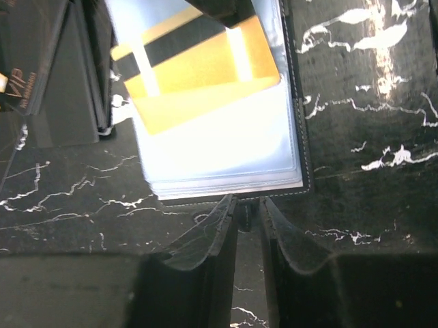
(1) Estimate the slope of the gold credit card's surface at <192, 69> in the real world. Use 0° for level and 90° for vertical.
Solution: 2°
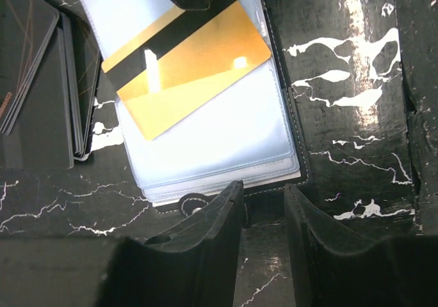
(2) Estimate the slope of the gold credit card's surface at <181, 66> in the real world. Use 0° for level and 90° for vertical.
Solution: 1°
